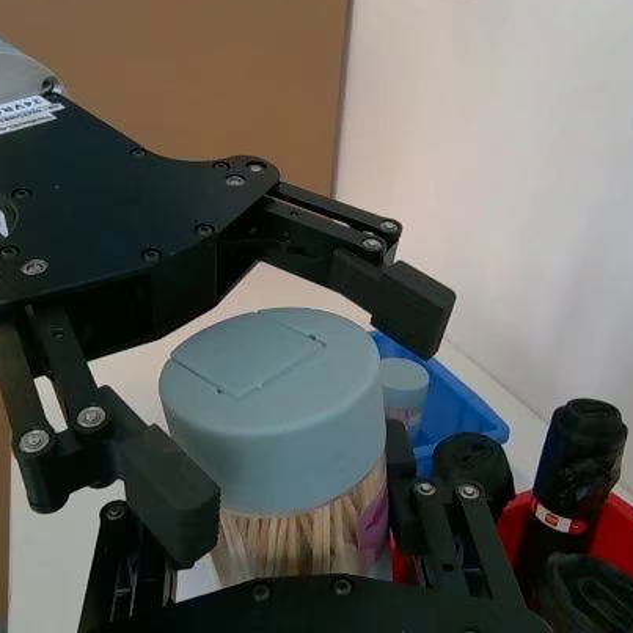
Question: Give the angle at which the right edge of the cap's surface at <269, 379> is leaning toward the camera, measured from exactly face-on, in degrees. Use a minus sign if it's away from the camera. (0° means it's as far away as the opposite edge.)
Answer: 3

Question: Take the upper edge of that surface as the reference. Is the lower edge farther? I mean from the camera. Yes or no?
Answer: No

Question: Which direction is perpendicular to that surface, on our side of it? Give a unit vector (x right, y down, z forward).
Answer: [0.00, -0.80, -0.60]

